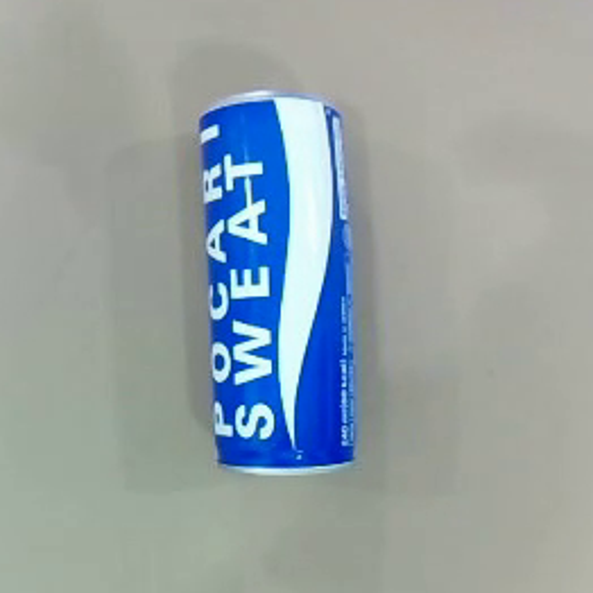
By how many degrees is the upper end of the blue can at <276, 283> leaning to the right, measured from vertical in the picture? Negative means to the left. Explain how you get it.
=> Ends: upper <260, 93>; lower <285, 474>
Result: -4
